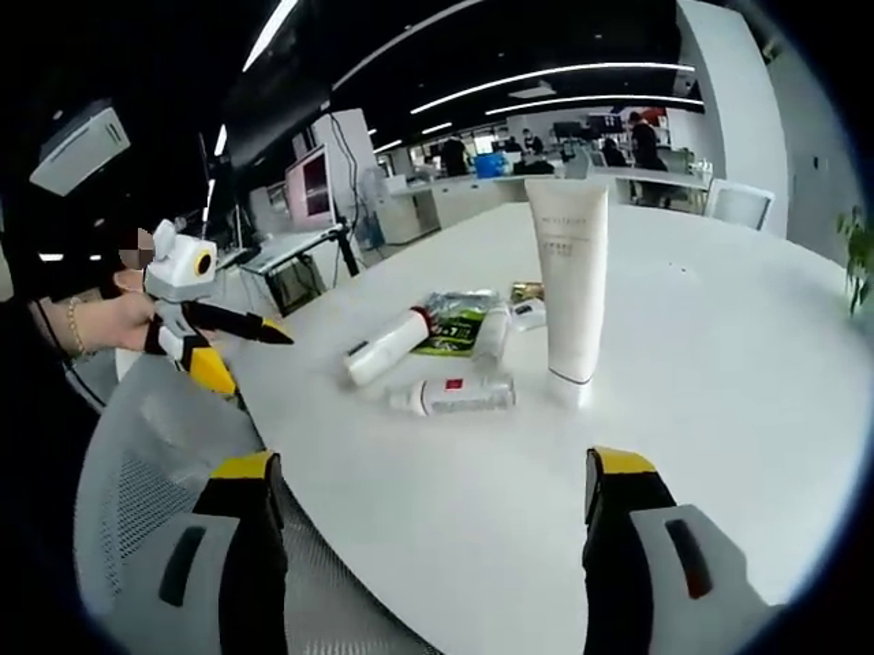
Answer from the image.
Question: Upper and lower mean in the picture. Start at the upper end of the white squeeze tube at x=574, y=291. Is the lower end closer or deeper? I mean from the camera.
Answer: Deeper

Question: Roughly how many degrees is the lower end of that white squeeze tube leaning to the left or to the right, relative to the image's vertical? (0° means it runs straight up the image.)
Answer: 1 degree right

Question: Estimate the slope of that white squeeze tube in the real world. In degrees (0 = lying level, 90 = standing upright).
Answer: 86 degrees

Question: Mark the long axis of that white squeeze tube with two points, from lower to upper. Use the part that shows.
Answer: x=568, y=405 and x=566, y=177

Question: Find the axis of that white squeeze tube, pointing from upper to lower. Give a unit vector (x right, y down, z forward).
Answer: x=0.20, y=0.87, z=0.45

